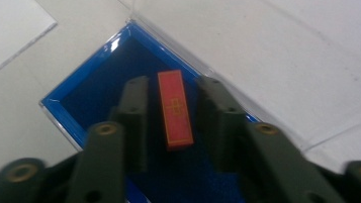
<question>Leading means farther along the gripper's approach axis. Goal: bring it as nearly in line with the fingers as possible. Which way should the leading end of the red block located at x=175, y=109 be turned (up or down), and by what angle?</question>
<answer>turn it 43 degrees down</answer>
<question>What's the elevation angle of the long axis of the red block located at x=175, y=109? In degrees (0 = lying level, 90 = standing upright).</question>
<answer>7 degrees</answer>
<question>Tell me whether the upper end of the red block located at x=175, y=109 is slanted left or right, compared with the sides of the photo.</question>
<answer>left</answer>
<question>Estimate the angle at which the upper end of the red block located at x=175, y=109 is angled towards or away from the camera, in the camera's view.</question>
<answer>21 degrees away from the camera</answer>
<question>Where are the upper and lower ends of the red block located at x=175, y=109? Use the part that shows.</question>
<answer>x=168, y=71 and x=181, y=148</answer>
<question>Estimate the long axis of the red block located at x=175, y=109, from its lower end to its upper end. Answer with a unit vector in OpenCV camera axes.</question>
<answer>[-0.16, -0.91, 0.38]</answer>
